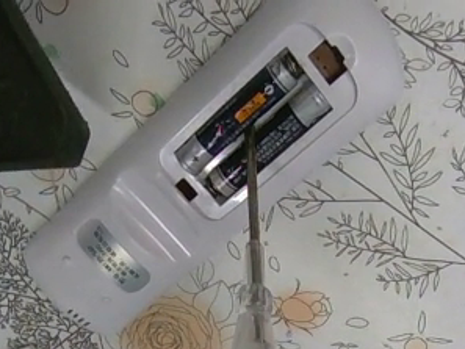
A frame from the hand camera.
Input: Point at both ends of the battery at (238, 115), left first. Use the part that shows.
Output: (183, 165) and (296, 63)
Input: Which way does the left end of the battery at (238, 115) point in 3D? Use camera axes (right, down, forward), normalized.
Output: [-0.75, 0.61, 0.25]
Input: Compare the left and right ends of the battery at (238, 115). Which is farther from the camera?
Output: The left end
